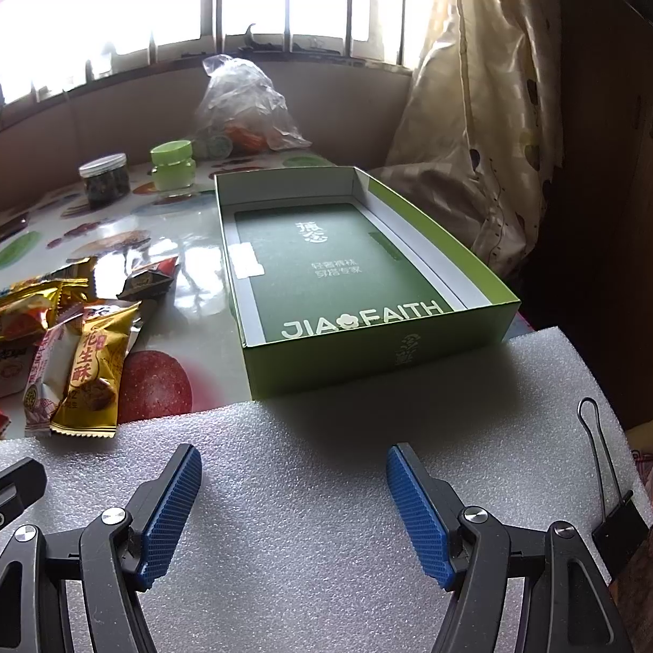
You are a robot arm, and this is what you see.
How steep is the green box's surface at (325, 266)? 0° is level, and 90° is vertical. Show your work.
Normal (right, down, forward): [0.06, -0.74, -0.67]
Up: [0.06, -0.75, -0.66]
Result: 1 degree
